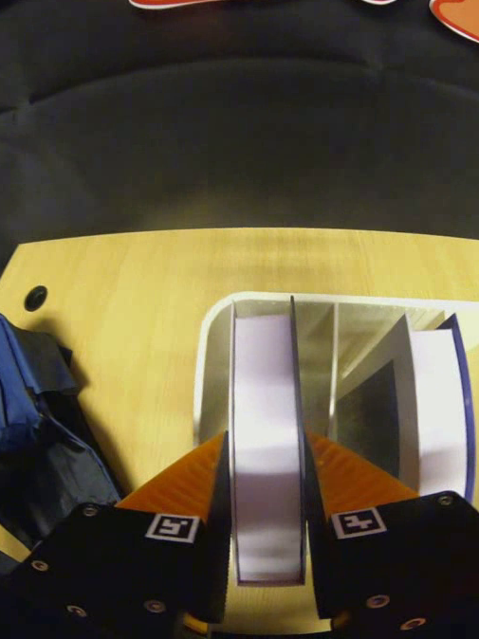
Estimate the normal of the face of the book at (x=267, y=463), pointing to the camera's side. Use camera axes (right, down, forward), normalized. x=-0.09, y=-0.50, z=-0.86
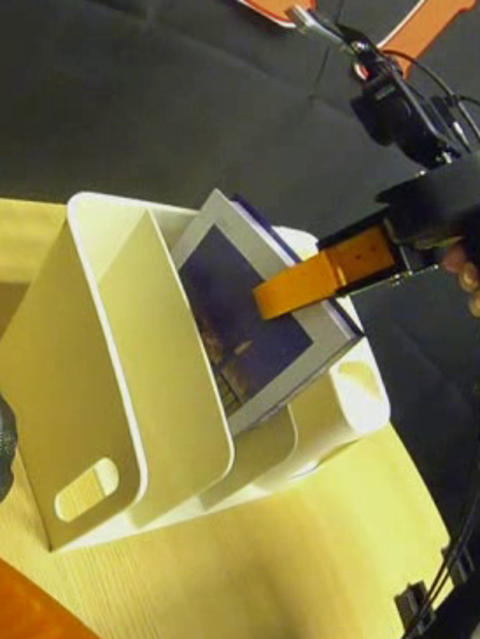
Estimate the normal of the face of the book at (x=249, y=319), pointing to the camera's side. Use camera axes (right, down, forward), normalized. x=-0.65, y=-0.05, z=-0.76
